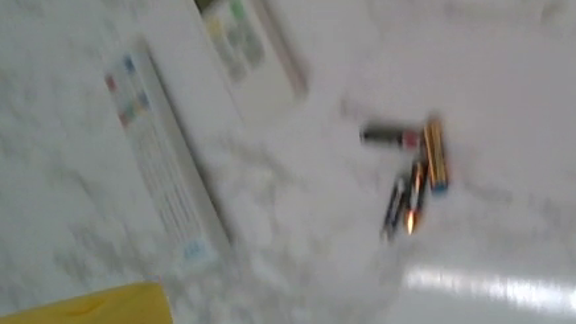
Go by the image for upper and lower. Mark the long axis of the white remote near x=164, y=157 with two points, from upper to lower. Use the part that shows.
x=119, y=44 and x=207, y=265
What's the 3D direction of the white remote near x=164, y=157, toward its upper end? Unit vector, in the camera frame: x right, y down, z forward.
x=-0.39, y=-0.90, z=0.16
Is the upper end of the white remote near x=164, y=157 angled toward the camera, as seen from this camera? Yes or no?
no
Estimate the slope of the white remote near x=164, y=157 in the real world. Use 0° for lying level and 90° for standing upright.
2 degrees
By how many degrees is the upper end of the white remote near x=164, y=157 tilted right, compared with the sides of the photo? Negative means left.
-22
